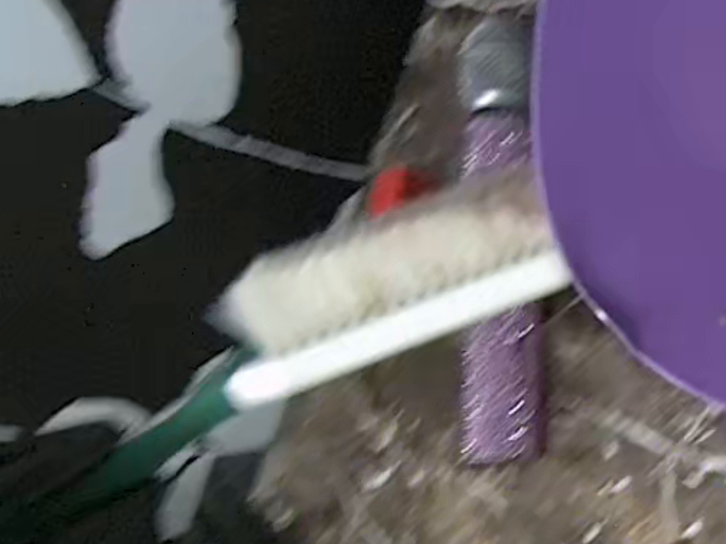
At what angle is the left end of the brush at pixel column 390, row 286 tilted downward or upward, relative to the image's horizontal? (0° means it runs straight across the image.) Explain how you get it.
Ends: left column 206, row 356; right column 552, row 223
Result: down by 21°
